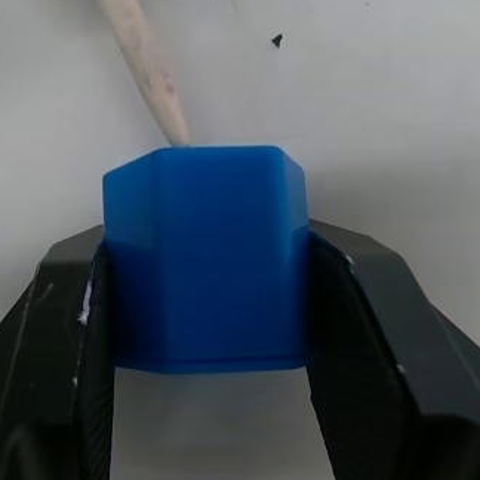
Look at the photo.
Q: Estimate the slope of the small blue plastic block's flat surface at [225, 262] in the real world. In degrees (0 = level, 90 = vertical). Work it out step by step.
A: Normal (right, down, forward): x=0.14, y=-0.05, z=-0.99
Up: x=0.08, y=-0.09, z=-0.99
Result: 4 degrees
